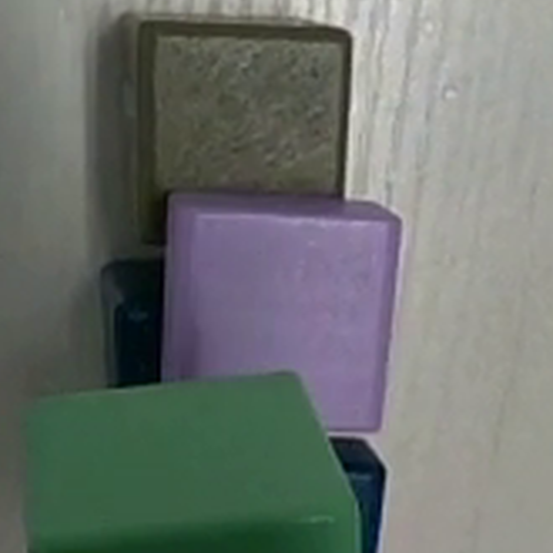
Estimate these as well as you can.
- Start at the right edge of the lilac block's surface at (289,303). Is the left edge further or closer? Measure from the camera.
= closer
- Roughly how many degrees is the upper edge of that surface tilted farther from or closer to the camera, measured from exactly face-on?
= closer by 11°
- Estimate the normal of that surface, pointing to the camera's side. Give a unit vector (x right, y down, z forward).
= [0.14, 0.17, -0.98]
